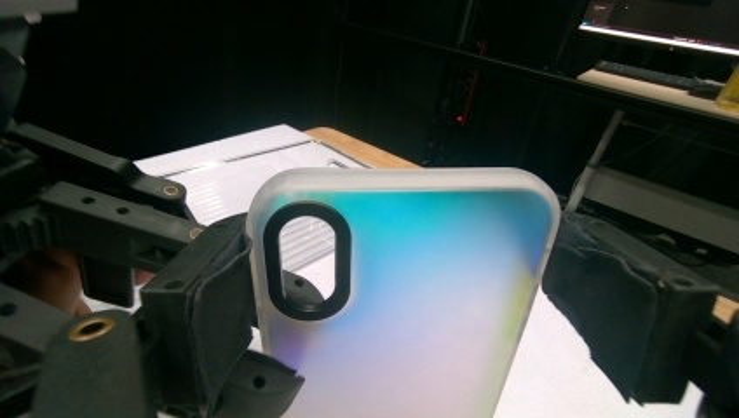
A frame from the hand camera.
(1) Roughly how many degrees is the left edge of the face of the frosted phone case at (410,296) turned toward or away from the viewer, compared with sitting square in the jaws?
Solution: toward by 4 degrees
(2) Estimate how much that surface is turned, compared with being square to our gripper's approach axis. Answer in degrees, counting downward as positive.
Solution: 4
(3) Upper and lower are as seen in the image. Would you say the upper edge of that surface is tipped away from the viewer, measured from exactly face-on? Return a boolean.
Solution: false
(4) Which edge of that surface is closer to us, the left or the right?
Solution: left
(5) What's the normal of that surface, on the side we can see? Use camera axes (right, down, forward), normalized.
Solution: [0.07, 0.38, -0.92]
